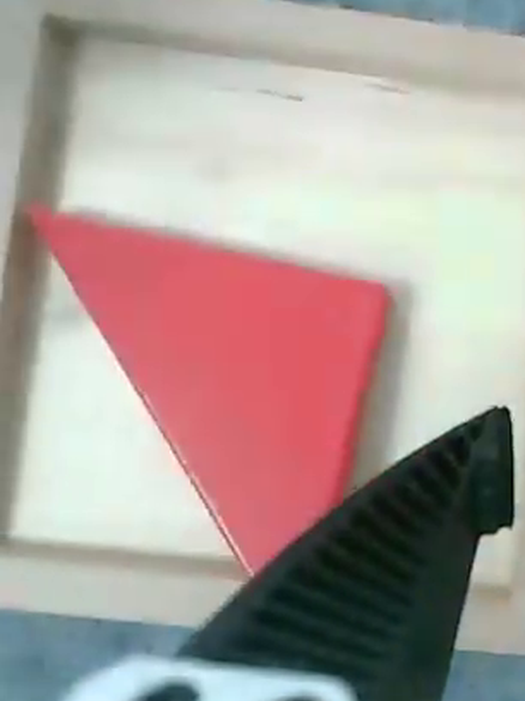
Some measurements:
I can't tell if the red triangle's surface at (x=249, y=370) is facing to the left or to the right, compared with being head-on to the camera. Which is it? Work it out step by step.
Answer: Normal (right, down, forward): [-0.27, -0.03, -0.96]
Result: left
